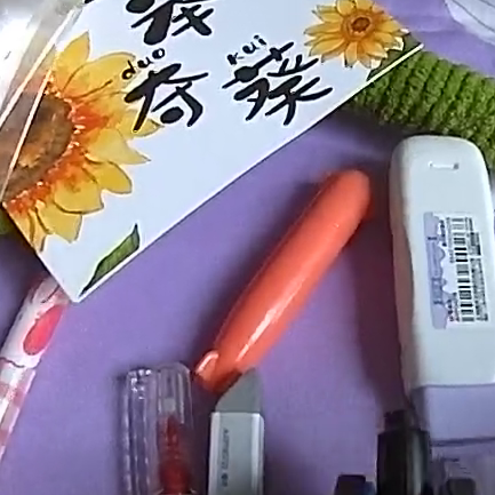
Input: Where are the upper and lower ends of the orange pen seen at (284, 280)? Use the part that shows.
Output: (363, 172) and (208, 389)
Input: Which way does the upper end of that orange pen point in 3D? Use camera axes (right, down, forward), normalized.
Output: (0.57, -0.75, 0.33)
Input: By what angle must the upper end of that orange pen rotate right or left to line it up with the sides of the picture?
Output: turn it 35 degrees left
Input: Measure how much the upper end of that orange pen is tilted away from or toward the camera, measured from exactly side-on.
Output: 20 degrees away
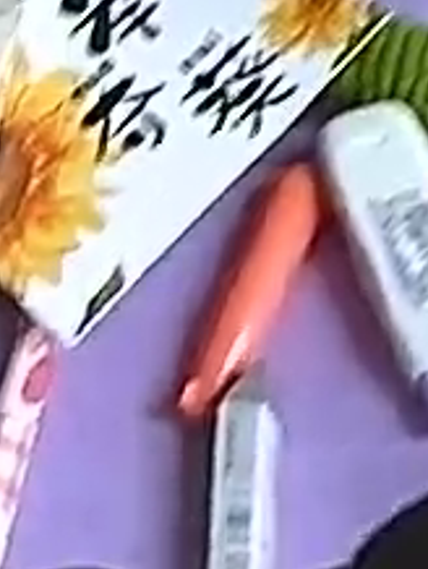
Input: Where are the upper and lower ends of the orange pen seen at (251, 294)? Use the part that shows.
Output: (315, 166) and (189, 421)
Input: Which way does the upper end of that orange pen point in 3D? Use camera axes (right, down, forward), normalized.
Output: (0.45, -0.83, 0.33)
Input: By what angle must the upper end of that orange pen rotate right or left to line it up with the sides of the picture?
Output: turn it 26 degrees left
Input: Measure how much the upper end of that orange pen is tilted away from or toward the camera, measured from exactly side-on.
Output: 20 degrees away
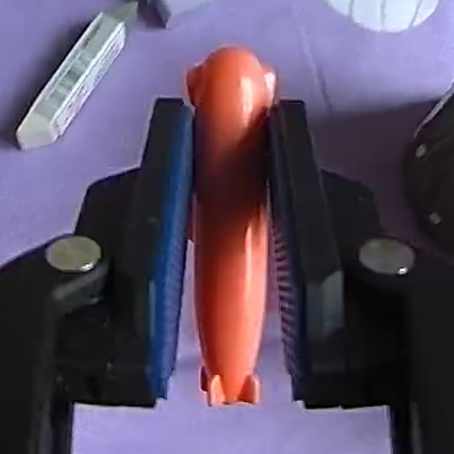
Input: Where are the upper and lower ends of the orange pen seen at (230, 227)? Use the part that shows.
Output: (231, 46) and (229, 406)
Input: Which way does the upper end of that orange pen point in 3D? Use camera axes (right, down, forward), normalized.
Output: (0.01, -0.99, -0.13)
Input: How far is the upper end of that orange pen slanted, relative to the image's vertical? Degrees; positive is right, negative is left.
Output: 0
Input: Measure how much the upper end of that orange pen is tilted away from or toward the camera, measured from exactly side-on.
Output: 8 degrees toward
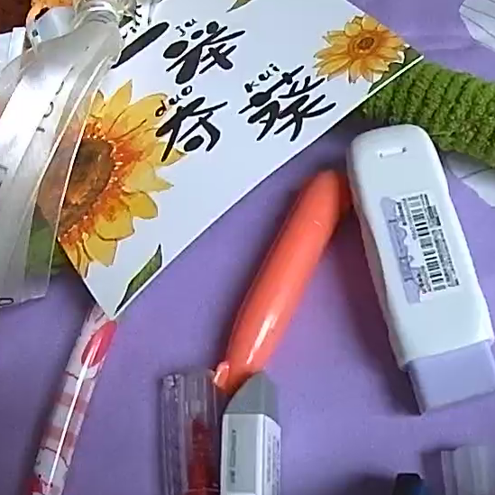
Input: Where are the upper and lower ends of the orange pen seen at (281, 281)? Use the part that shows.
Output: (338, 172) and (230, 394)
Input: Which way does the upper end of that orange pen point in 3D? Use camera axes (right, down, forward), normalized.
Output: (0.45, -0.85, 0.28)
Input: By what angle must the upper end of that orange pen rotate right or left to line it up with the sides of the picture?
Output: turn it 26 degrees left
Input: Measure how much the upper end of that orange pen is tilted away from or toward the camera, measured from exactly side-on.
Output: 16 degrees away
